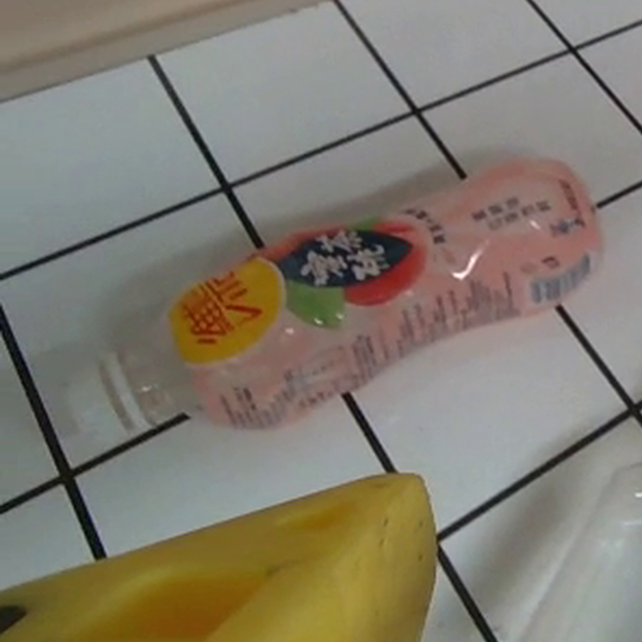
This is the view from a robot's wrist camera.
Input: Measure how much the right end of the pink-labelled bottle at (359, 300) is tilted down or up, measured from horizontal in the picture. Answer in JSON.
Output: {"direction": "up", "degrees": 23}
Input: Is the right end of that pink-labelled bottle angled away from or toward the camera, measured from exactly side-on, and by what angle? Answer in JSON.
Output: {"direction": "away", "degrees": 7}
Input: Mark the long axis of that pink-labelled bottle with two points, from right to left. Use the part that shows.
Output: (591, 199) and (72, 424)
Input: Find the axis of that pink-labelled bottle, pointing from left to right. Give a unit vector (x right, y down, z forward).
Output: x=0.91, y=-0.41, z=0.07
